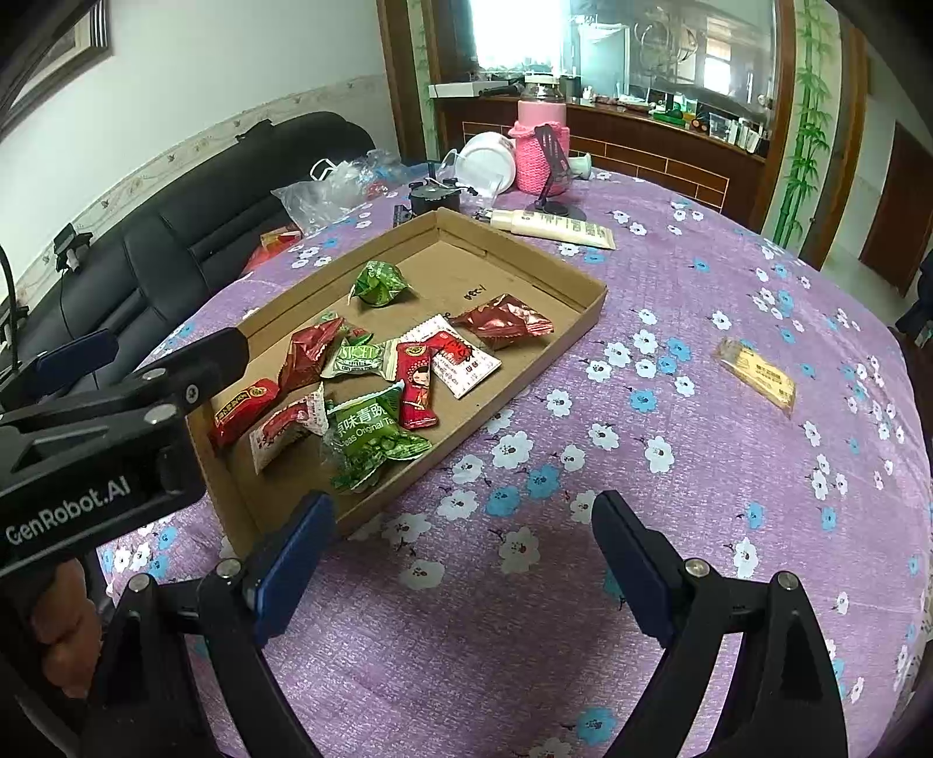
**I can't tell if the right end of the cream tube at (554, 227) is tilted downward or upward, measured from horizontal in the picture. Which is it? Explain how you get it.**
Ends: right (617, 241); left (490, 218)
Result: Downward.

